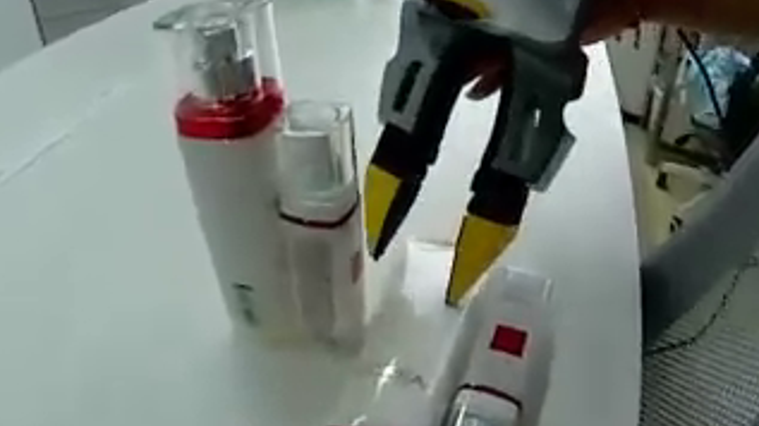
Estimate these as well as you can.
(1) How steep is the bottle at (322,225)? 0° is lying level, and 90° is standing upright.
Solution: 89°.
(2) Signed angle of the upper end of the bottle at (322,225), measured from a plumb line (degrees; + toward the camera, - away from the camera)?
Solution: -1
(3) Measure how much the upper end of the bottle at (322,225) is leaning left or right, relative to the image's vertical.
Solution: Left by 7°.
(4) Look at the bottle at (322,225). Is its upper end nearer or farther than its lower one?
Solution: Nearer.
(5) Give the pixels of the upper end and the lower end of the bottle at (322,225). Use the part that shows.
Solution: (307,100) and (336,350)
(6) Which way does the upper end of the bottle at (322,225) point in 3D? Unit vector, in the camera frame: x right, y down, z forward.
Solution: [-0.02, -0.83, -0.56]
